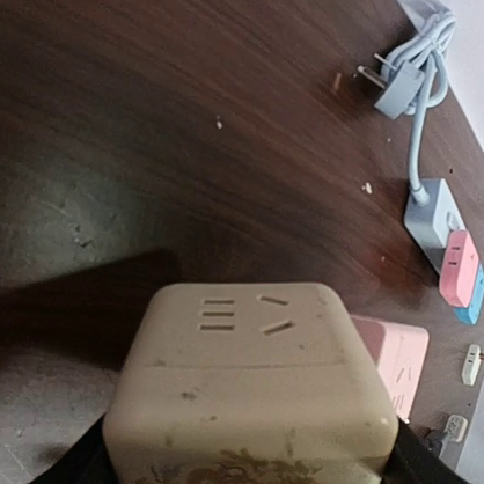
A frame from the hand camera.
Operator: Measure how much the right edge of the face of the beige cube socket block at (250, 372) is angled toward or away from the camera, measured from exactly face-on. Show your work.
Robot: Normal (right, down, forward): [0.01, -0.95, -0.32]
Result: Away by 1°
